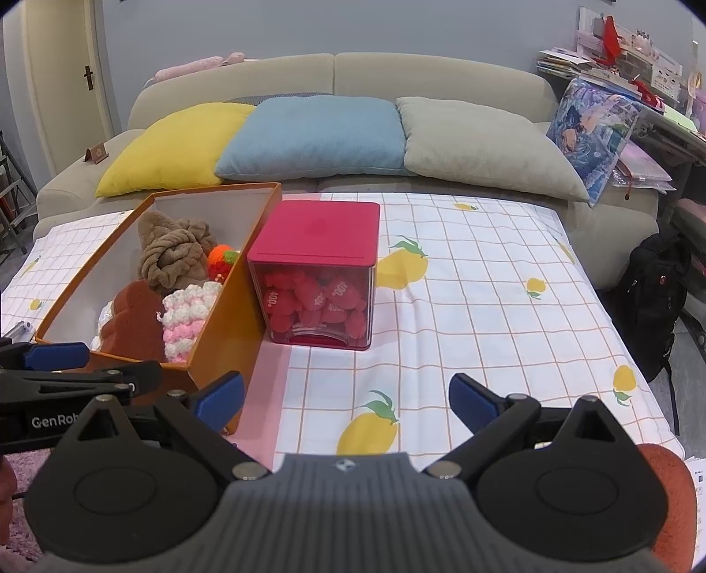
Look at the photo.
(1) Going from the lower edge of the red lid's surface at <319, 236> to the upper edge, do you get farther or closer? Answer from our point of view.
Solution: Farther.
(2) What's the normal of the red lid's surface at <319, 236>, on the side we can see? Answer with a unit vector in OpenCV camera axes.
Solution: x=0.00, y=-0.74, z=-0.68
